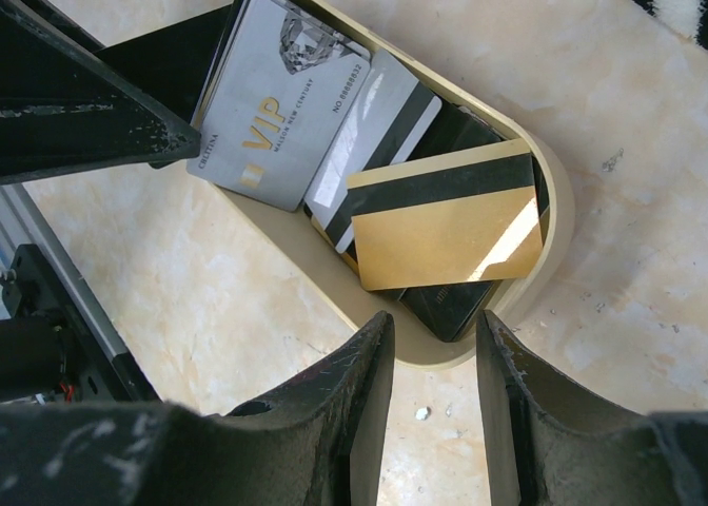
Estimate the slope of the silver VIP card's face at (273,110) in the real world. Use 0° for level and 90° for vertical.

53 deg

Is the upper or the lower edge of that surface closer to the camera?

upper

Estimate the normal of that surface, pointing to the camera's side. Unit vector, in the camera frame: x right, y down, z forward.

(0.15, 0.48, -0.86)

